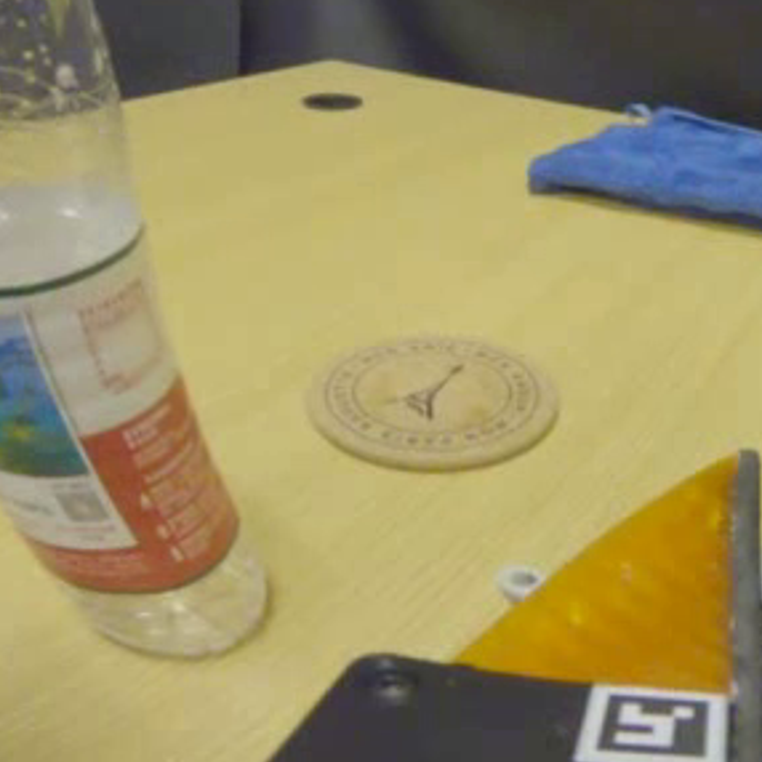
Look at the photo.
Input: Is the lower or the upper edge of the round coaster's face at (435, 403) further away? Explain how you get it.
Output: Normal (right, down, forward): x=-0.10, y=-0.82, z=-0.56
Result: Upper
